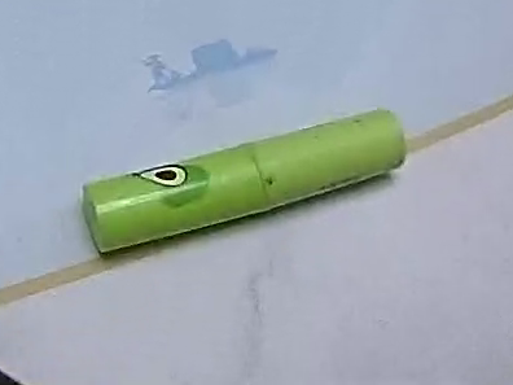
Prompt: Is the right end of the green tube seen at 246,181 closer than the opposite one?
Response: no

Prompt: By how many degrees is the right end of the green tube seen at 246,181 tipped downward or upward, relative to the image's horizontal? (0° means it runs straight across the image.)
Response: up by 17°

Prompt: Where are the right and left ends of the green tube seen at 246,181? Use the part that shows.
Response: 404,131 and 86,227

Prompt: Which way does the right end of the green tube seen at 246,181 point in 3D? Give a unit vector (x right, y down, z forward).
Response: x=0.91, y=-0.29, z=0.30

